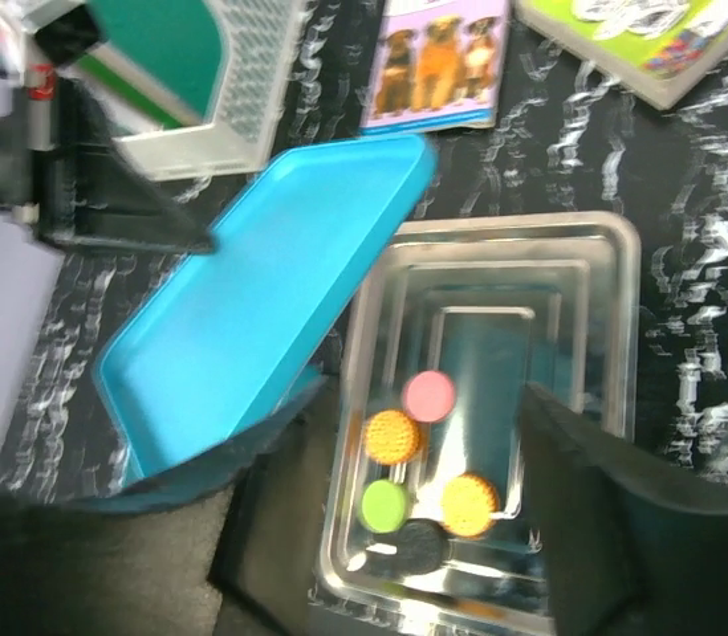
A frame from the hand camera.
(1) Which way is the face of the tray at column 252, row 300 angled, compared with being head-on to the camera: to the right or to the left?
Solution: left
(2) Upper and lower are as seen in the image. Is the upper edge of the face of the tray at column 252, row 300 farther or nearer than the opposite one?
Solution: farther
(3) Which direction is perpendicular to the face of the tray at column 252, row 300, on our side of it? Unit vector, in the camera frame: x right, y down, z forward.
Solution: [-0.64, -0.56, -0.53]
